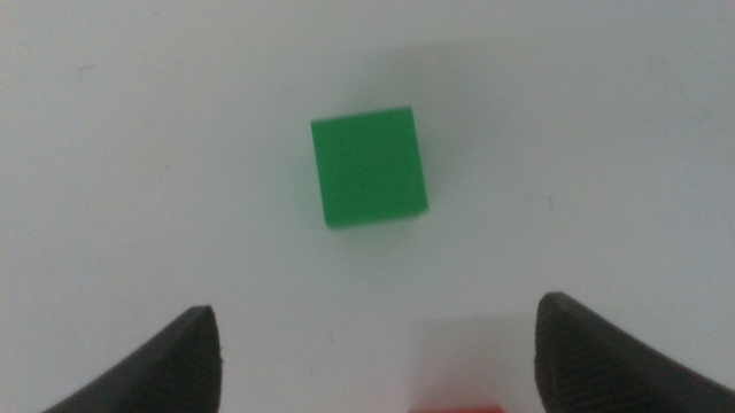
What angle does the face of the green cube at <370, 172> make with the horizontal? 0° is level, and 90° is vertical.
5°.
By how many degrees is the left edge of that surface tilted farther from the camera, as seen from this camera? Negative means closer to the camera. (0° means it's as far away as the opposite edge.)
0
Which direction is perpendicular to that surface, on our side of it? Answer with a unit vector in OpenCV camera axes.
x=0.00, y=-0.05, z=-1.00
